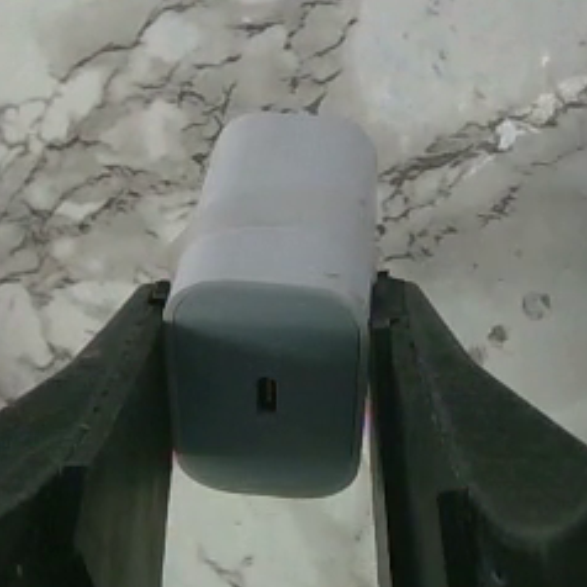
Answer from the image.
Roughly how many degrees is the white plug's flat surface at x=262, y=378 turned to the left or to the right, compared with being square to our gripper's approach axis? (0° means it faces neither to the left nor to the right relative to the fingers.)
3° to the left

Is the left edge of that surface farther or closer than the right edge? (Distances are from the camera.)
Farther

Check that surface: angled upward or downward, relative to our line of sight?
Downward

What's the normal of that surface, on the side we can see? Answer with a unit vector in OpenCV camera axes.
[-0.08, 0.57, -0.82]

